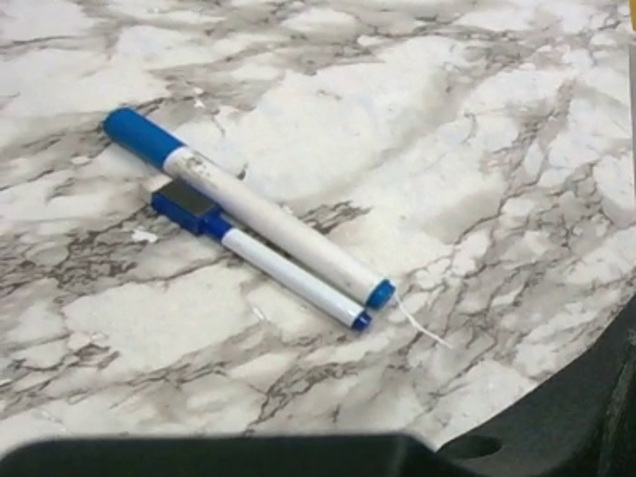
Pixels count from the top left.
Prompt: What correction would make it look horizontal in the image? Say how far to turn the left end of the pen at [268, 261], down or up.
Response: Turn it down by 33°

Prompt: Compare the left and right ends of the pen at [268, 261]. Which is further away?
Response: The left end

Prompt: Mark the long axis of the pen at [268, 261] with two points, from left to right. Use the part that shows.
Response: [157, 188] and [368, 325]

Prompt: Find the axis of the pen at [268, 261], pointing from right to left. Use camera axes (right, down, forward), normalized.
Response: (-0.76, -0.57, 0.30)

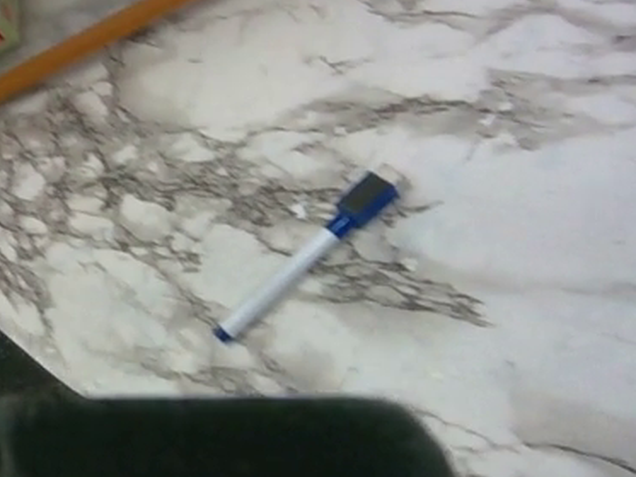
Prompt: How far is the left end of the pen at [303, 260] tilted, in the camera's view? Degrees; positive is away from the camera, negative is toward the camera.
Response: -3

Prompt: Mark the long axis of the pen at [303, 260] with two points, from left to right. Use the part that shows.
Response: [220, 341] and [393, 173]

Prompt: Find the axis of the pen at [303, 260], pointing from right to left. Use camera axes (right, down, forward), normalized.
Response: (-0.67, 0.73, -0.09)

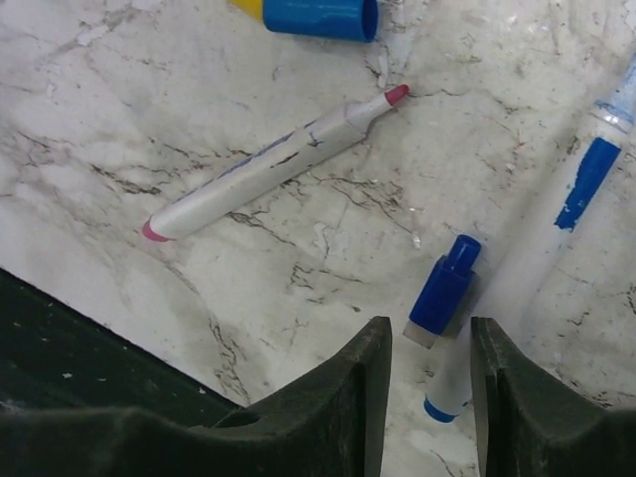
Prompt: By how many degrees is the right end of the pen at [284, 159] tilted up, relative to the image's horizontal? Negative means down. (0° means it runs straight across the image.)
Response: 30

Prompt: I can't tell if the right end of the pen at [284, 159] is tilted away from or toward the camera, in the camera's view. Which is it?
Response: Toward the camera

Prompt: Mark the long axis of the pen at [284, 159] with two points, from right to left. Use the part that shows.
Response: [408, 88] and [147, 239]

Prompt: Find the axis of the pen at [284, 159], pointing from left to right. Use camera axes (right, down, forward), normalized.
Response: (0.77, -0.41, -0.48)

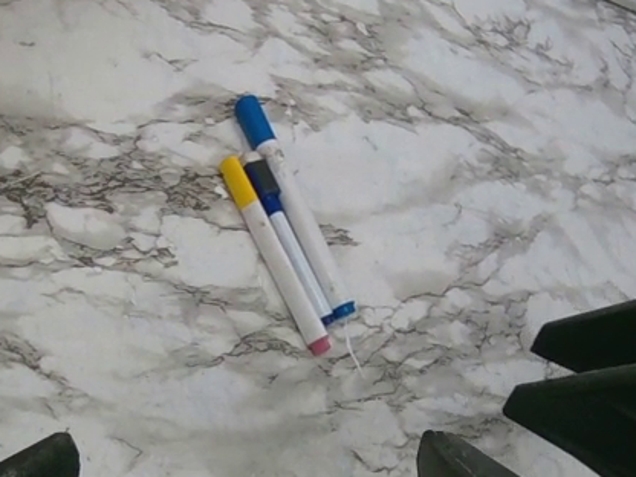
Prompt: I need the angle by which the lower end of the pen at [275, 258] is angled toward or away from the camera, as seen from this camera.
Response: Toward the camera by 15°

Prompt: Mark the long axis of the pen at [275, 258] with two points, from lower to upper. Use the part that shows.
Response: [323, 353] and [225, 158]

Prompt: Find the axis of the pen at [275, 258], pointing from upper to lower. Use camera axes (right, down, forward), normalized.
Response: (0.45, 0.86, -0.24)

